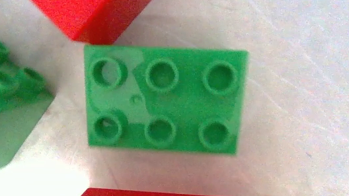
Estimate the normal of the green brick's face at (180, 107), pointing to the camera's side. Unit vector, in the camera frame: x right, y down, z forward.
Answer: (-0.04, 0.11, -0.99)
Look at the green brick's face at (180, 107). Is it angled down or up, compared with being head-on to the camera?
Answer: down
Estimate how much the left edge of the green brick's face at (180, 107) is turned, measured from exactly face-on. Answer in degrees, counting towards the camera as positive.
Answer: -1
